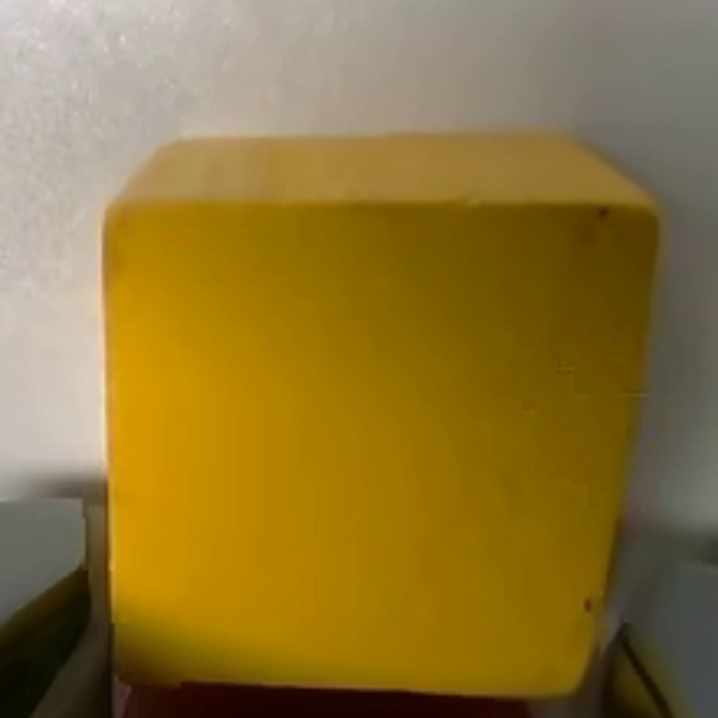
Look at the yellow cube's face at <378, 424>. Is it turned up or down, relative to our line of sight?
Down
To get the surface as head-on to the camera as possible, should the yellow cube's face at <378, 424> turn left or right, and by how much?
Turn it 3 degrees left
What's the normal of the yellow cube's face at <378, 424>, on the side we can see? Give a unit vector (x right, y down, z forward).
(0.04, 0.18, -0.98)
